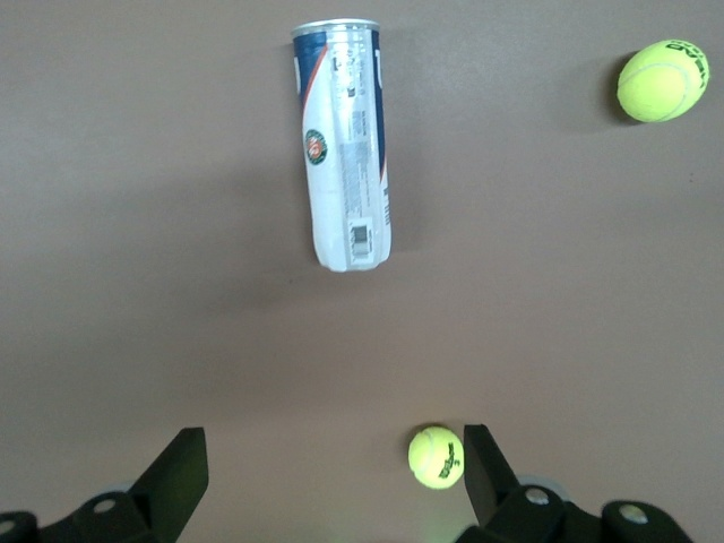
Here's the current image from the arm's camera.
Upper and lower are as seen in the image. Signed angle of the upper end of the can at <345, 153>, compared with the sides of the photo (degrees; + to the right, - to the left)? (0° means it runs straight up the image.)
-4
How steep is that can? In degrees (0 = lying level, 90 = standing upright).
1 degree
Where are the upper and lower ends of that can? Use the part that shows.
<335, 19> and <354, 270>
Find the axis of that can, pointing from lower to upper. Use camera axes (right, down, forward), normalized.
[-0.07, -0.95, -0.32]
